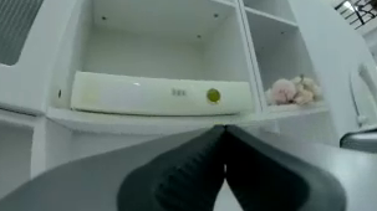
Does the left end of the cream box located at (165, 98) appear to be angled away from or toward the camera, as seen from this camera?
toward
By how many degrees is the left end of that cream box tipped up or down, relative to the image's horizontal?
up by 3 deg
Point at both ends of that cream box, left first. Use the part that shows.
(71, 88) and (252, 99)
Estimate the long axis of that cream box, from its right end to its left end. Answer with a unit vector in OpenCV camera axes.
x=-0.95, y=-0.02, z=-0.30
